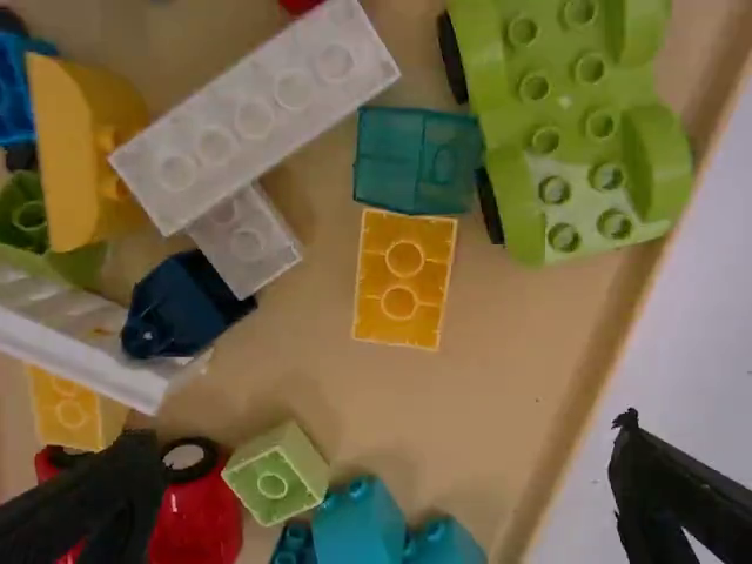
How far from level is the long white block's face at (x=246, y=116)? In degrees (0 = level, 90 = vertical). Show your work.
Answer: Normal (right, down, forward): [-0.01, 0.29, -0.96]
Up: [-0.14, 0.29, -0.95]
Result: 7 deg
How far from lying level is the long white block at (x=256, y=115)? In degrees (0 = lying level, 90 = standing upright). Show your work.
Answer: Ends: right (x=377, y=29); left (x=136, y=203)
Axis, left to right (right, down, forward): [0.84, -0.52, -0.16]
Up: [-0.14, 0.29, -0.95]
Result: 7 deg
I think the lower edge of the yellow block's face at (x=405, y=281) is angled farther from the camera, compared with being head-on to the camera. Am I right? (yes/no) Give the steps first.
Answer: Normal (right, down, forward): [-0.14, 0.25, -0.96]
Result: Yes
